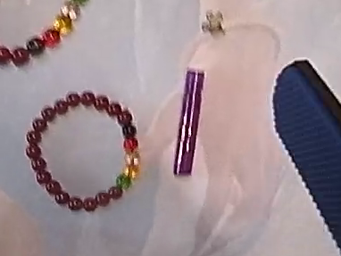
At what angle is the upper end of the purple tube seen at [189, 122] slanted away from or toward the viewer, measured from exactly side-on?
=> 1° toward the viewer
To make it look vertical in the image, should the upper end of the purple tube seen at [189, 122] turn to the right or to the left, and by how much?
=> turn it 8° to the left
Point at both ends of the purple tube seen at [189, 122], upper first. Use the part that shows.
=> [196, 67] and [181, 176]
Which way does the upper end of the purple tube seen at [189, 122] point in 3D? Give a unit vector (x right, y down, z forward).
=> [0.12, -0.99, -0.03]
